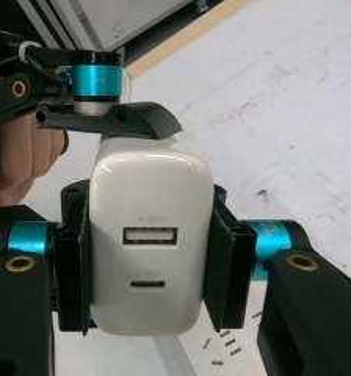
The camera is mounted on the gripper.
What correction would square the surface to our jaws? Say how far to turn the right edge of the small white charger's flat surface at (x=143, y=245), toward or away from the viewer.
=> Turn it away from the viewer by 1°.
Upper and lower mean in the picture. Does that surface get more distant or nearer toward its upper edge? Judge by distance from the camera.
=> Nearer.
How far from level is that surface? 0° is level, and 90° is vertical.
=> 60°.
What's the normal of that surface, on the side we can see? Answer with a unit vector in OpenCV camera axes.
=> x=0.18, y=0.25, z=-0.95
